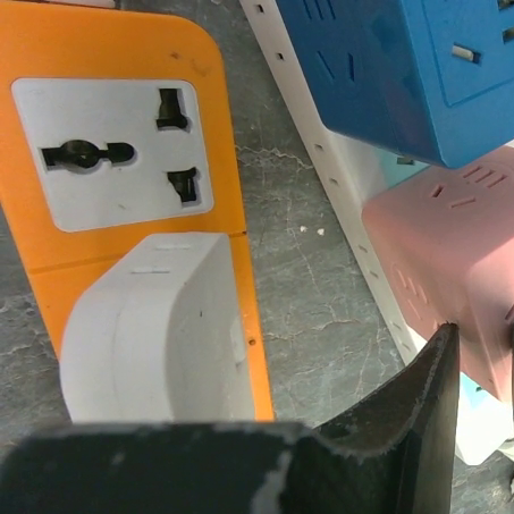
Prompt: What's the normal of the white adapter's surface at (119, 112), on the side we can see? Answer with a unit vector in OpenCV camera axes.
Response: (0.34, 0.32, -0.88)

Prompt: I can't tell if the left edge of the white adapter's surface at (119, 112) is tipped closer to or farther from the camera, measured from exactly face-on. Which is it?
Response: closer

